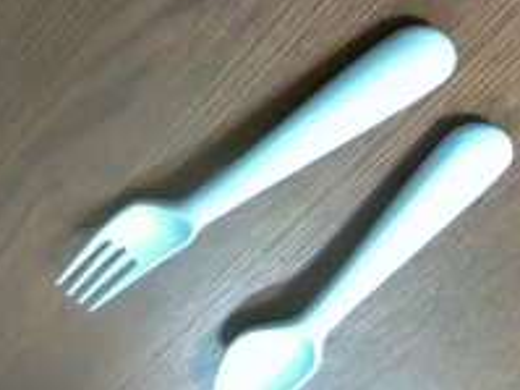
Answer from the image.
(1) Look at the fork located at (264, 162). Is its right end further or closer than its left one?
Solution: Closer
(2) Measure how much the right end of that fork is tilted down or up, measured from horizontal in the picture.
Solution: Up by 33°
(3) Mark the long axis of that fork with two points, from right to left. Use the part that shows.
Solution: (451, 41) and (63, 292)
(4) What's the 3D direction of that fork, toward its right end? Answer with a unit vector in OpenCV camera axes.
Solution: (0.73, -0.44, -0.53)
